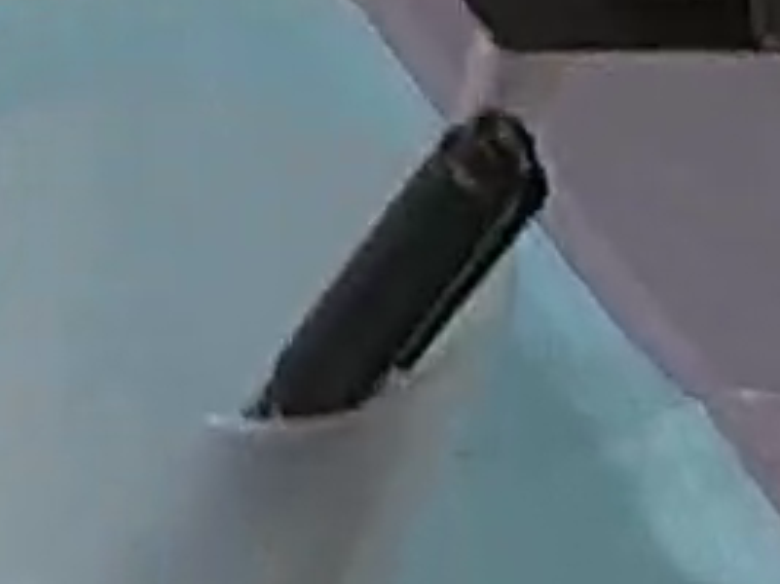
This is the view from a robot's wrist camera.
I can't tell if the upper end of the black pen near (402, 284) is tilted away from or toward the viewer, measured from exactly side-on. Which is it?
Toward
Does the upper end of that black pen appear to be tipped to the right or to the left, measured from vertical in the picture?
Right
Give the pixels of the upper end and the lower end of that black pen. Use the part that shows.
(530, 127) and (271, 438)
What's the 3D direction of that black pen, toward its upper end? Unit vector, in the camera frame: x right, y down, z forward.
[0.56, -0.66, -0.50]
